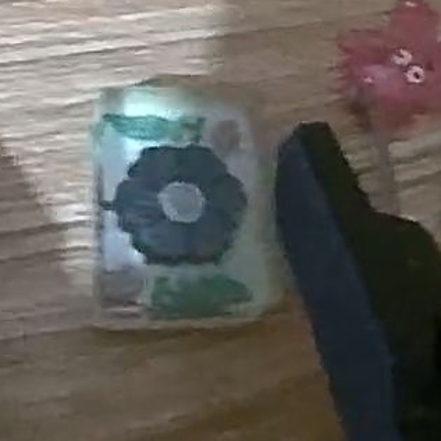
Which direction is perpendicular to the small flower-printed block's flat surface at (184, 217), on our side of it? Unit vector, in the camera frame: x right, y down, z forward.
(0.28, -0.26, -0.93)
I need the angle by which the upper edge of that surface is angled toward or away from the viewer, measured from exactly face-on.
Away by 15°.
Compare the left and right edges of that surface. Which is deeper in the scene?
Right.
